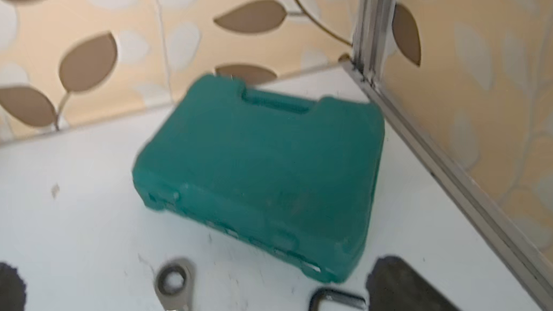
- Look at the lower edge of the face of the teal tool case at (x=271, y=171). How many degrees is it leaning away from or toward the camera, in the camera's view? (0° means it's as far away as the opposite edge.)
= 41° toward the camera
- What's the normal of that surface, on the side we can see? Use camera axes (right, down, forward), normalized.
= [-0.01, -0.68, -0.73]
